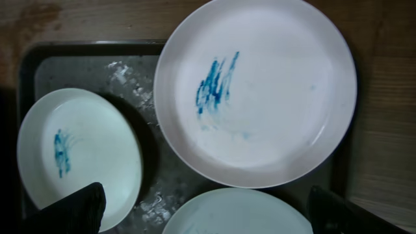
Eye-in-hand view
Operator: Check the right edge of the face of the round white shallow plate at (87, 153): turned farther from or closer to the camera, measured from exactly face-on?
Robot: closer
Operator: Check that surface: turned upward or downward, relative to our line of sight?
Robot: down
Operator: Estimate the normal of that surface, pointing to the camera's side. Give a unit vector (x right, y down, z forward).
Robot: x=-0.21, y=0.09, z=-0.97
